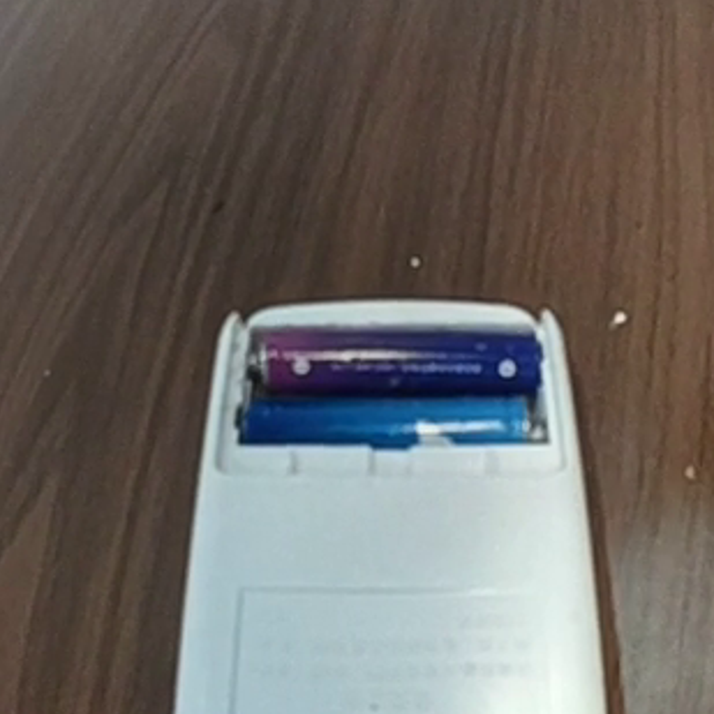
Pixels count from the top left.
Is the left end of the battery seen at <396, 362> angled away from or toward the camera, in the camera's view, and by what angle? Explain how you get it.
Ends: left <252, 361>; right <539, 364>
Axis, right to left (right, down, forward): x=-1.00, y=-0.01, z=0.09
Result: away from the camera by 2°
